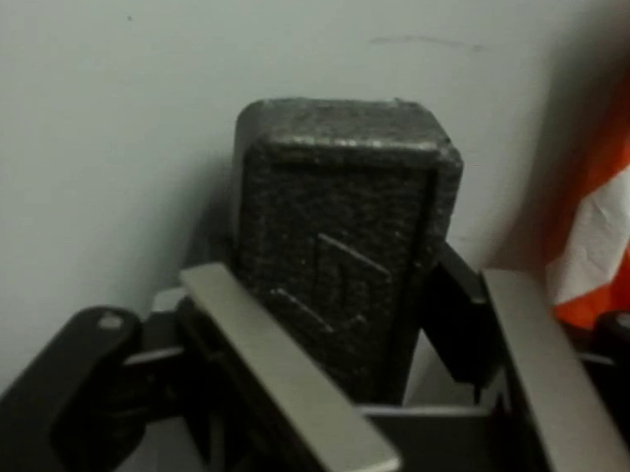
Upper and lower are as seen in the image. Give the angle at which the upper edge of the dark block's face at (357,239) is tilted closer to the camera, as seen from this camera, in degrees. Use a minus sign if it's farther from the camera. 31
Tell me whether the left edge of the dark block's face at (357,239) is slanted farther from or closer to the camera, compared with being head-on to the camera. Closer.
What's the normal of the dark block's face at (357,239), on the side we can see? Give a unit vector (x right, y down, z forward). [0.16, 0.50, -0.85]
